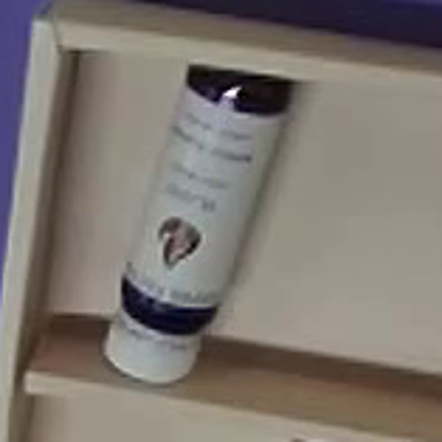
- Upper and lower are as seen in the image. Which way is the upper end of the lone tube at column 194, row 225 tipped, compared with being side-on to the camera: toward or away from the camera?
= toward
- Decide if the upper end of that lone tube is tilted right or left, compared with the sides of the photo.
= right
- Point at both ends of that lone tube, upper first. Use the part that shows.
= column 249, row 67 and column 140, row 382
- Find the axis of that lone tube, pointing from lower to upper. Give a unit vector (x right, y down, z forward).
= (0.30, -0.87, -0.40)
